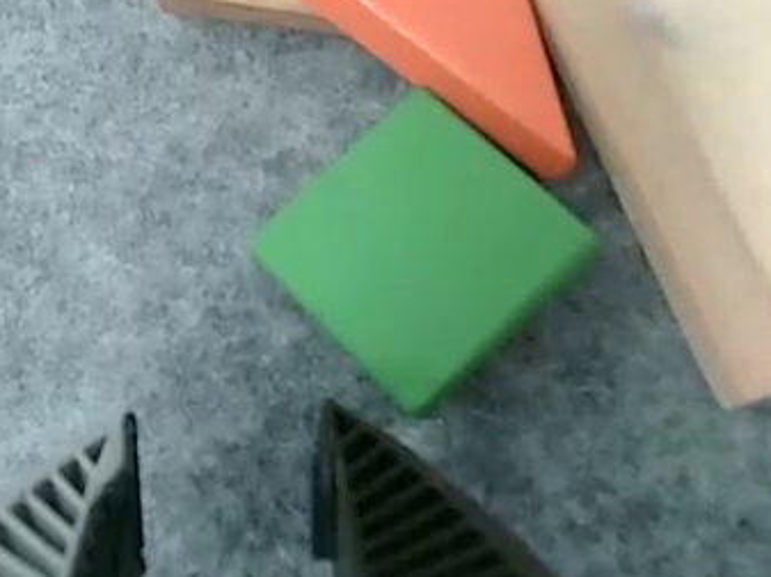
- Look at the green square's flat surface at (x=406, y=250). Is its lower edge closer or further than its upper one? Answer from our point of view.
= Closer
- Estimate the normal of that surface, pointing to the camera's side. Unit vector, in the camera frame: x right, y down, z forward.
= (0.06, -0.15, -0.99)
